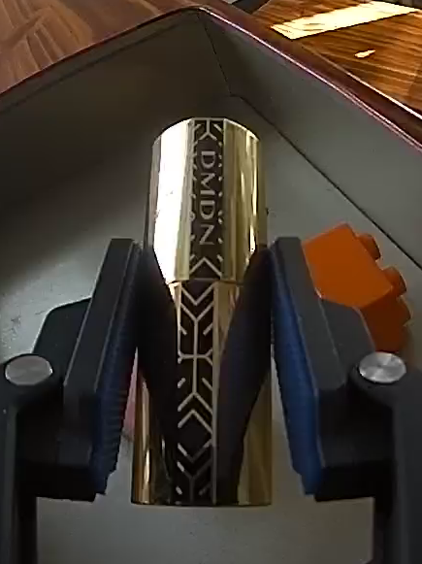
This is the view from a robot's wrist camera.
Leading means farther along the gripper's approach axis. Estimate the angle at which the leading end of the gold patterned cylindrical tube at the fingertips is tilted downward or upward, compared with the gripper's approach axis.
37° up.
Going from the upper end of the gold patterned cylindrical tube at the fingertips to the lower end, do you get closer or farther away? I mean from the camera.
Closer.
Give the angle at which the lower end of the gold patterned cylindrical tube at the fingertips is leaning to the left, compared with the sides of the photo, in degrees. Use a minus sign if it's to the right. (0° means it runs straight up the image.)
3
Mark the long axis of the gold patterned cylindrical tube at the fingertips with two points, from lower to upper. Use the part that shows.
column 194, row 506 and column 212, row 117
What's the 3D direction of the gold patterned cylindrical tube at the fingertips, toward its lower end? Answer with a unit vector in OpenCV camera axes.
(-0.04, 0.93, -0.36)
